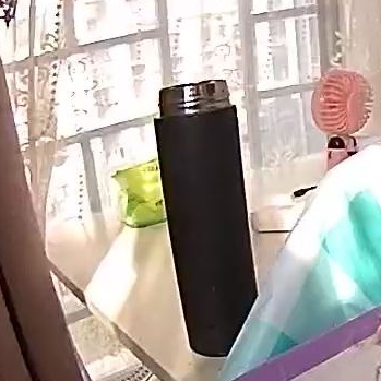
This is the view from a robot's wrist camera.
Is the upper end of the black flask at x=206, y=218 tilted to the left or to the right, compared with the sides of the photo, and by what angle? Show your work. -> Ends: upper x=196, y=81; lower x=223, y=356
Result: 6° left.
